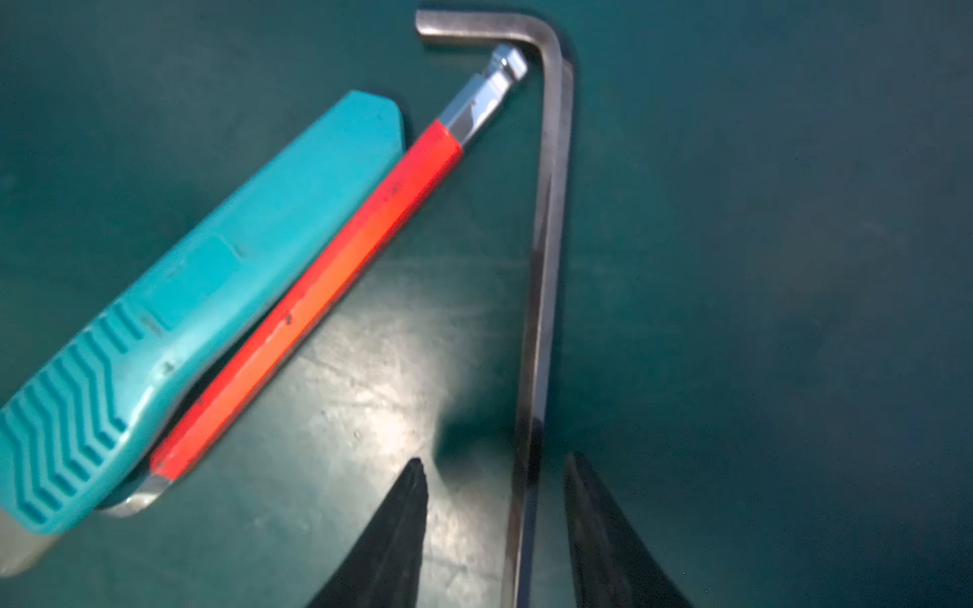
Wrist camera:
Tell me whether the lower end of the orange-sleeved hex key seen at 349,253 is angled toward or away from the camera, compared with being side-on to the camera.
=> Away from the camera.
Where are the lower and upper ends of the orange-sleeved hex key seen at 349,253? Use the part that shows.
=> 123,519 and 520,52
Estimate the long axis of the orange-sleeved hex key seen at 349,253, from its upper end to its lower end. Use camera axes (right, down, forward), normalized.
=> x=-0.69, y=0.72, z=0.08
